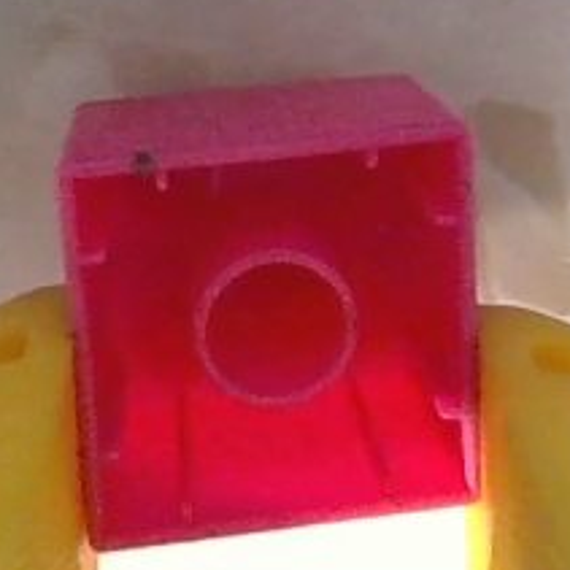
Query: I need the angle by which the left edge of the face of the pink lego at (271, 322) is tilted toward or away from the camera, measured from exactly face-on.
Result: 6 deg toward
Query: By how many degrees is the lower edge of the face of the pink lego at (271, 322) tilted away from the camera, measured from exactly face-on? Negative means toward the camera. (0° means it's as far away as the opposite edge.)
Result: 16
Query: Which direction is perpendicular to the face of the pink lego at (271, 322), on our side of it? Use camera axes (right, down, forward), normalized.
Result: (0.11, 0.24, -0.96)
